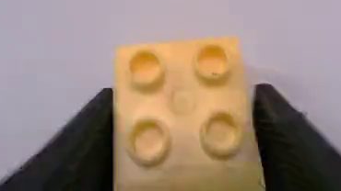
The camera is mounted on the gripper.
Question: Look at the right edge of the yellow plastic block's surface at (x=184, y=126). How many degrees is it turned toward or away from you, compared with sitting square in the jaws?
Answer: 3° away

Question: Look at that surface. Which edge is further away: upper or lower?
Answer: upper

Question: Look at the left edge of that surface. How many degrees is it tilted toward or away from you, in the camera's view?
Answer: 2° toward

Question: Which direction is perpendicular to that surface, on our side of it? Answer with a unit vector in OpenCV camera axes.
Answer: (0.00, -0.22, -0.97)

